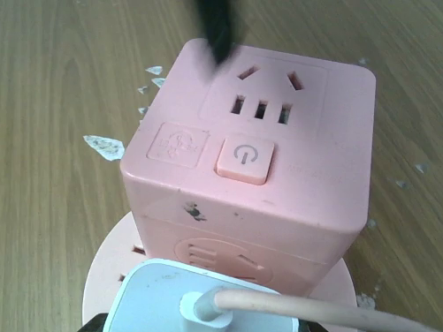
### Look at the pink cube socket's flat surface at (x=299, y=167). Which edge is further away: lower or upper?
Upper.

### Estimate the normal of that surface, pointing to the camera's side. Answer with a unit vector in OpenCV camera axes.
x=0.02, y=-0.59, z=-0.81

